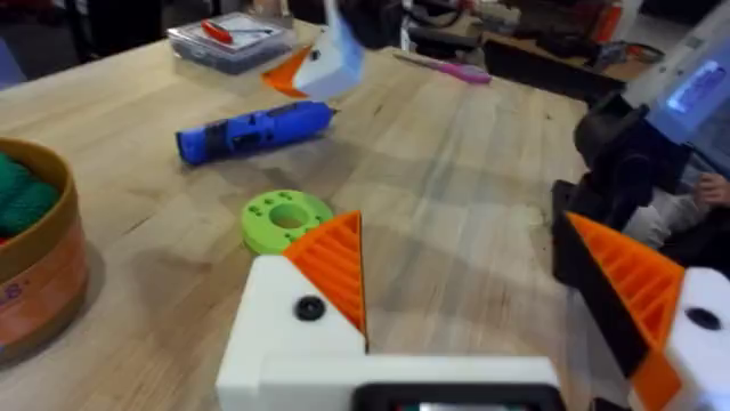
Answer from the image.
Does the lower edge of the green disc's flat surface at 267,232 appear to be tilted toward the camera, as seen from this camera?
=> Yep
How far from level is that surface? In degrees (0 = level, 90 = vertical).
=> 1 degree
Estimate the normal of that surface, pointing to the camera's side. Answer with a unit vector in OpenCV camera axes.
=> [0.15, -0.78, -0.61]
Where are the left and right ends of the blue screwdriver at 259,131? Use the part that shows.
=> 178,150 and 335,112
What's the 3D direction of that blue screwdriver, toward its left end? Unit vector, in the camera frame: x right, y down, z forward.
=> [-0.78, 0.32, -0.54]
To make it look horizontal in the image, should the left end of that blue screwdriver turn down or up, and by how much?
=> Turn it up by 14 degrees
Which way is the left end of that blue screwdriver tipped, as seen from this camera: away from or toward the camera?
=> Toward the camera
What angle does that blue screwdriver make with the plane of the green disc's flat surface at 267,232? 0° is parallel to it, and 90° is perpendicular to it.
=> 2 degrees
